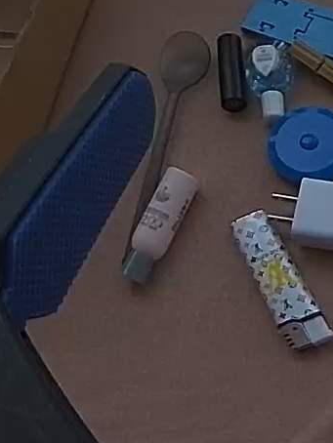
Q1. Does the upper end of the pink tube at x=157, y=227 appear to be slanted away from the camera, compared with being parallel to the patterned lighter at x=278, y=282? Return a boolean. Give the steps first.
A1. Ends: upper x=186, y=172; lower x=129, y=281
Axis, lower to upper (right, down, forward): (0.48, -0.88, 0.06)
Other ends: upper x=246, y=214; lower x=314, y=348
Other axis, lower to upper: (-0.27, -0.86, 0.44)
Result: False

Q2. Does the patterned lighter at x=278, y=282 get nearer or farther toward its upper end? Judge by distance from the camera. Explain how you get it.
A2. Ends: upper x=246, y=214; lower x=314, y=348
Axis, lower to upper (right, down, forward): (-0.27, -0.86, 0.44)
Result: Farther.

